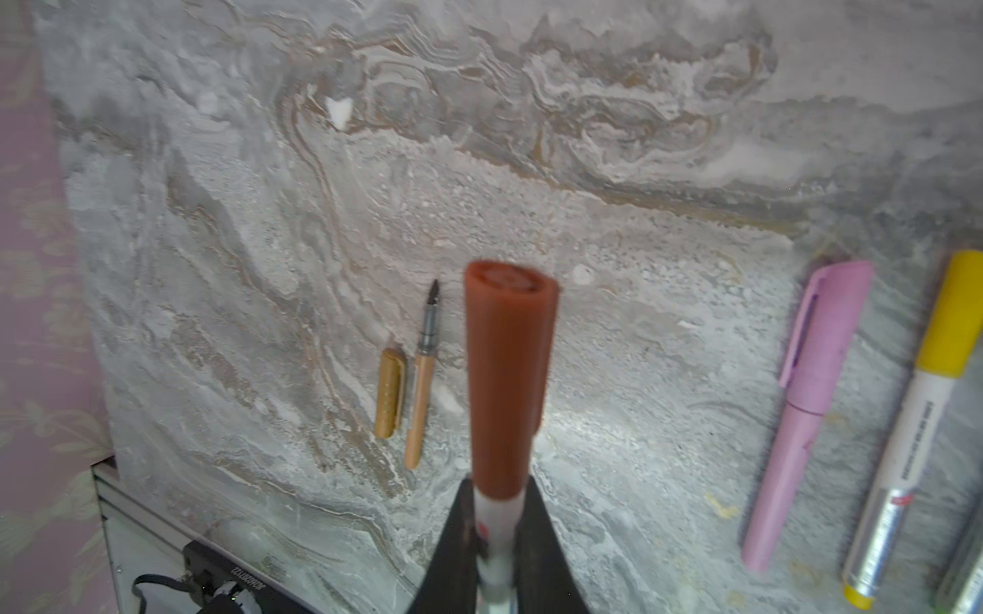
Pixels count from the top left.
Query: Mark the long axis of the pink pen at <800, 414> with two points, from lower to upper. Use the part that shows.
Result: <753, 572> and <846, 258>
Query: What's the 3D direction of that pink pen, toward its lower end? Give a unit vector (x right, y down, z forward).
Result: (-0.08, 0.97, 0.25)
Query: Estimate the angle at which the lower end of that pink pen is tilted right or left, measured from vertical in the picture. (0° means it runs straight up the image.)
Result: left by 16°
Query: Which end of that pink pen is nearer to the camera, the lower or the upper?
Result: upper
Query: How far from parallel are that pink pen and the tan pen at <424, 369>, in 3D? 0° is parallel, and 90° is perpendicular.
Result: 5°
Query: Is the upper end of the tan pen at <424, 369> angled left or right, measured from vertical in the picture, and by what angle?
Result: right by 7°
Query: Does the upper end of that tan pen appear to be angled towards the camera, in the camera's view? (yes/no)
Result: yes
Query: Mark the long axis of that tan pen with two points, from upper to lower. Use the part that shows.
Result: <435, 279> and <412, 469>
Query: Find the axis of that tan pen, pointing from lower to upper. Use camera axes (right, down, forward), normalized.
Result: (0.16, -0.95, -0.27)
